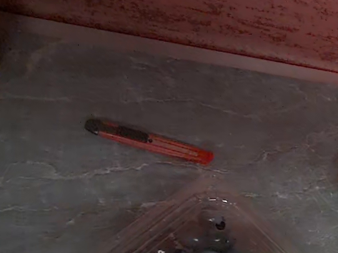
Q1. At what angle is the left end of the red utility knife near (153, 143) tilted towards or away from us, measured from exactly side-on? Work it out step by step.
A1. Ends: left (85, 124); right (212, 159)
Axis, right to left (right, down, forward): x=-0.96, y=-0.26, z=-0.05
Result: 2° towards

